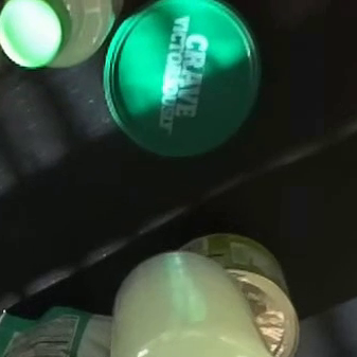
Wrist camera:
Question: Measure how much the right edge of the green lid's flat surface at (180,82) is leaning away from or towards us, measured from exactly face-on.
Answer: 2° towards us.

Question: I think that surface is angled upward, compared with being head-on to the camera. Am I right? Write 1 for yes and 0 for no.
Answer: 0

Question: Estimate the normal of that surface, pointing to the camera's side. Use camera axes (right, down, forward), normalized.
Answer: (-0.03, 0.27, -0.96)

